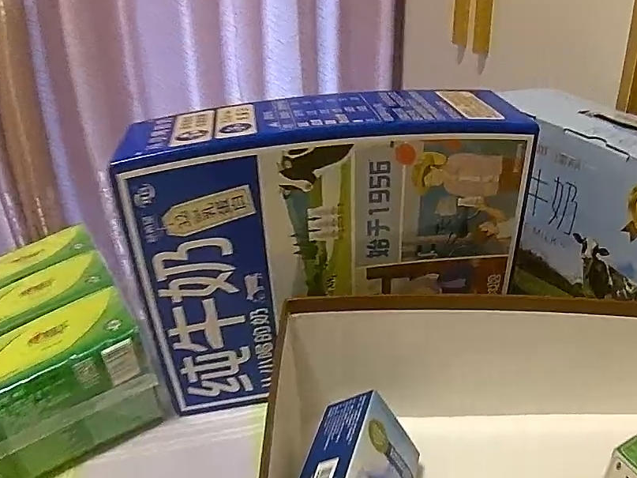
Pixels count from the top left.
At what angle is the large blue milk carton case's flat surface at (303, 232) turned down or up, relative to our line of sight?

Down by 28 degrees.

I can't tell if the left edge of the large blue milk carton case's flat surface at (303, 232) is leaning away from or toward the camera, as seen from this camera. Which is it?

Toward the camera.

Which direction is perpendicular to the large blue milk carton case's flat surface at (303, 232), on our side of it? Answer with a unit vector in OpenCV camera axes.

x=0.14, y=0.47, z=-0.87

